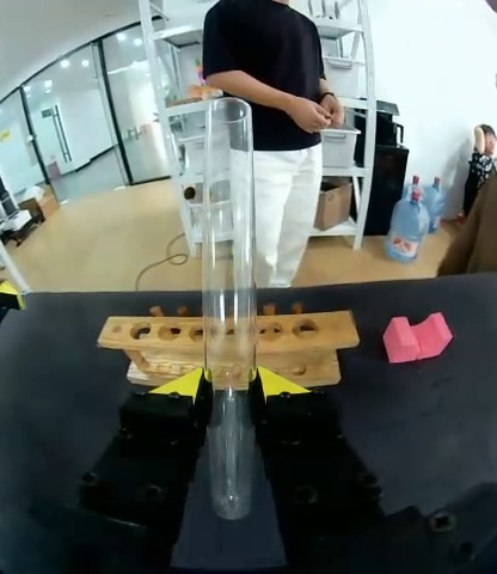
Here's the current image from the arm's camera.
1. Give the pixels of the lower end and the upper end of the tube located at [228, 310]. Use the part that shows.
[235, 519] and [227, 98]
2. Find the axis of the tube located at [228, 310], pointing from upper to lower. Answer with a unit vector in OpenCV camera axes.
[0.02, 1.00, -0.08]
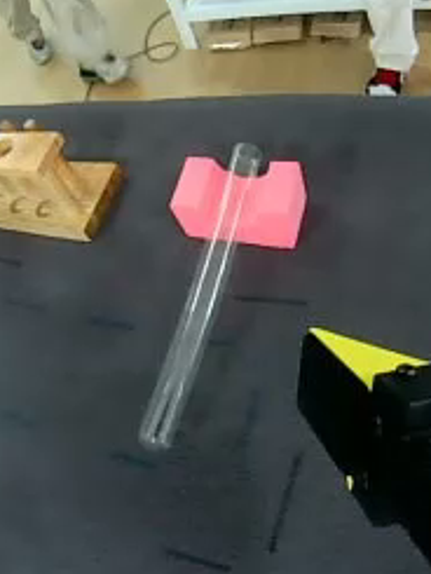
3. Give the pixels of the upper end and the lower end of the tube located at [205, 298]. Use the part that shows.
[250, 145] and [152, 449]
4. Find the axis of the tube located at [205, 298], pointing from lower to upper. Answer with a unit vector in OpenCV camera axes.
[0.28, -0.93, 0.24]
